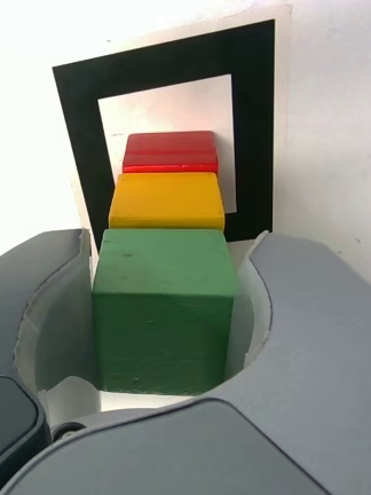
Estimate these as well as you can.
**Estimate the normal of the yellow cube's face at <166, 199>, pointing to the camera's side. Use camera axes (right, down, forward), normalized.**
(0.03, -0.87, -0.49)

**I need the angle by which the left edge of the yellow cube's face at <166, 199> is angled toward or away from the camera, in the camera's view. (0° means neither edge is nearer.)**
0 degrees

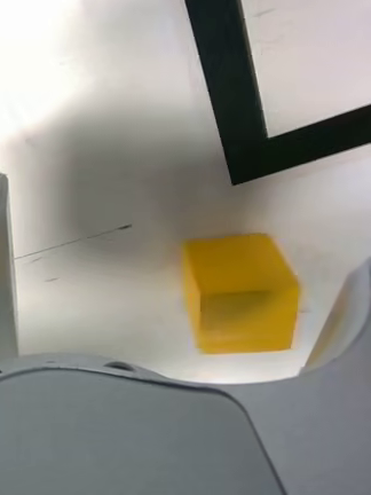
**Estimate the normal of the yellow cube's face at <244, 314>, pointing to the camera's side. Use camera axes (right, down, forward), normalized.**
(0.18, 0.57, -0.80)

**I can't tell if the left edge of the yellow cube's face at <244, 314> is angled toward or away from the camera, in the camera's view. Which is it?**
toward the camera

